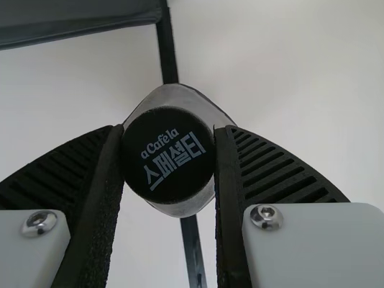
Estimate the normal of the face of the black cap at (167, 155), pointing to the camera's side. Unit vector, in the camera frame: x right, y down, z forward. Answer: [-0.08, 0.11, -0.99]
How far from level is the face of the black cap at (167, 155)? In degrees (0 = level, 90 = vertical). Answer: 9°
